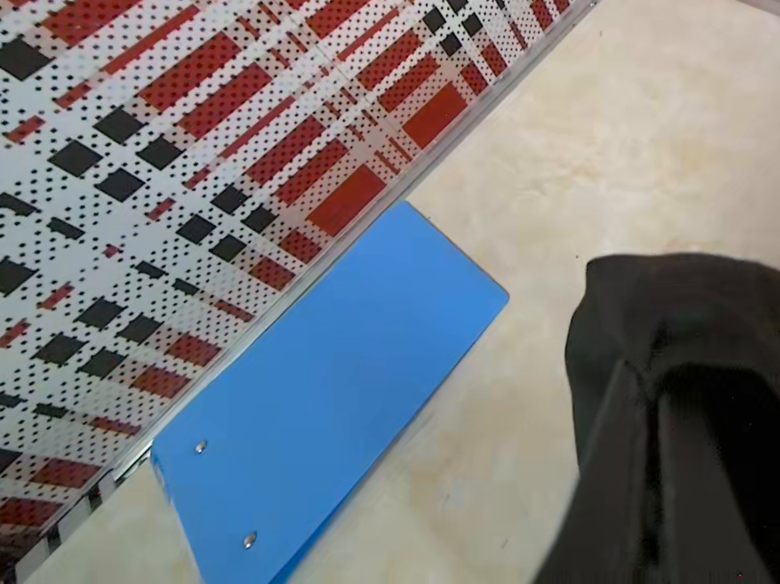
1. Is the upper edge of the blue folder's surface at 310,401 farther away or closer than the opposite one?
farther away
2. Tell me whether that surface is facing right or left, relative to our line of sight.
left
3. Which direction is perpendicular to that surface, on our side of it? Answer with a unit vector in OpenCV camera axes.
(-0.51, -0.45, -0.73)
